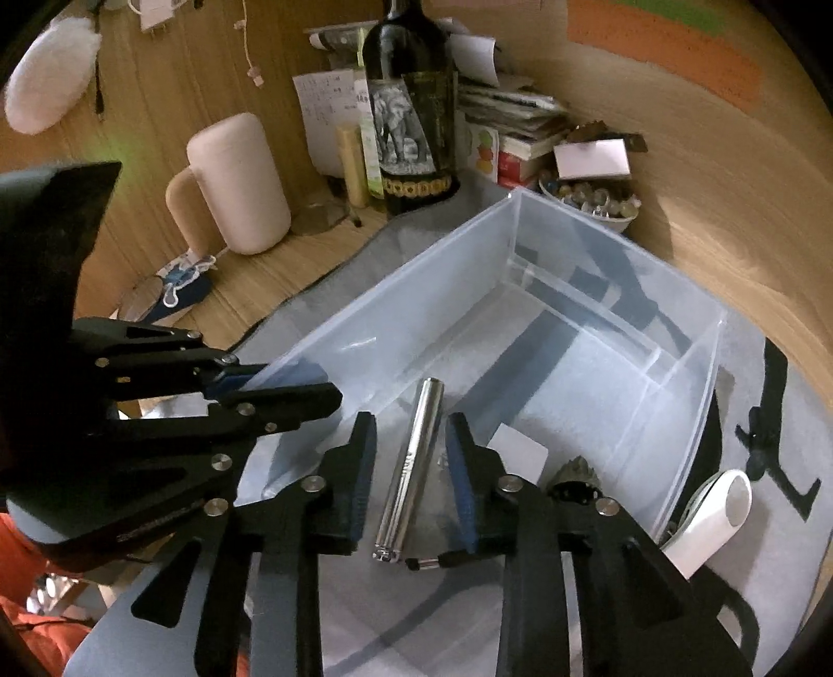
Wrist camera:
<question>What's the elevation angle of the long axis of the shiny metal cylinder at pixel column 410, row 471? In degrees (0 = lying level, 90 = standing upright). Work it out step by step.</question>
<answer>Ends: upper column 434, row 378; lower column 383, row 562
Axis, lower to upper (right, down, forward): [0.24, -0.81, 0.53]
Up: [-0.07, -0.59, -0.80]
Result: 3 deg</answer>
